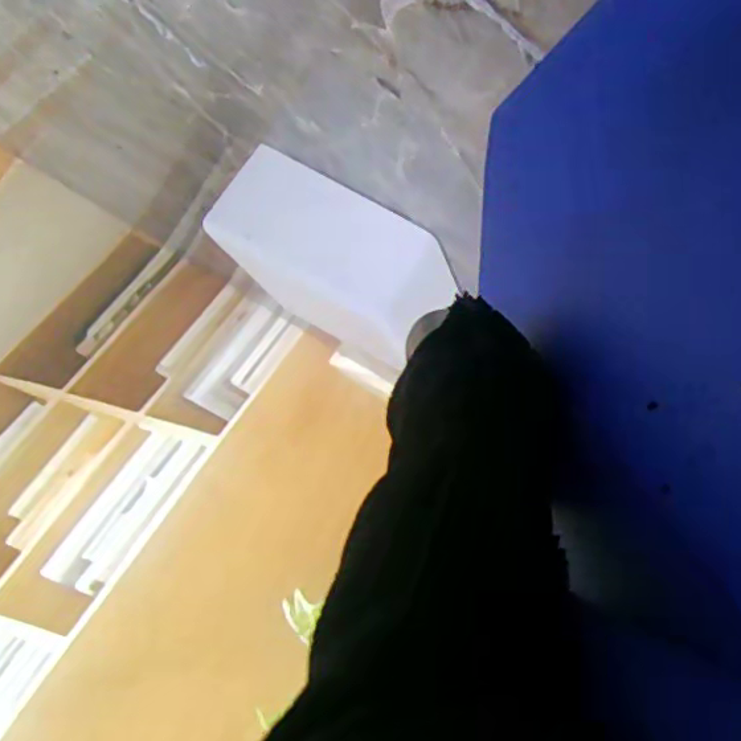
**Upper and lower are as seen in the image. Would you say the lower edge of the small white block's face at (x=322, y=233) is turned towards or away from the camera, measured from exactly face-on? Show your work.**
Normal (right, down, forward): (-0.30, -0.25, -0.92)
Result: towards

